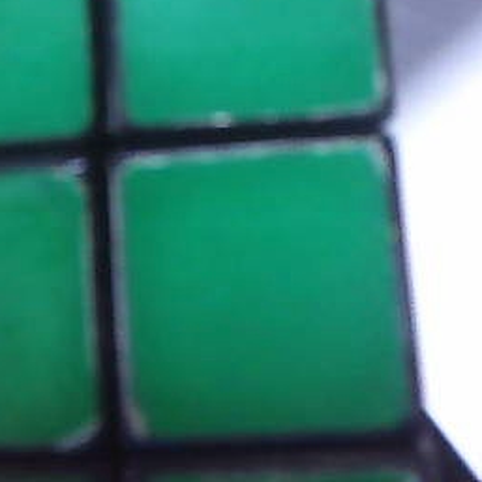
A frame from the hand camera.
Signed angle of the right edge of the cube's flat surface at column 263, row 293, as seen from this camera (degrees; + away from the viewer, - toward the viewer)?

0

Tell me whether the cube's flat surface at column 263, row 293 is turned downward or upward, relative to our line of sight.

Down

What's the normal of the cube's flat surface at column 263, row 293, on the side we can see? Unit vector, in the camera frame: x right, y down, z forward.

x=-0.02, y=0.09, z=-1.00

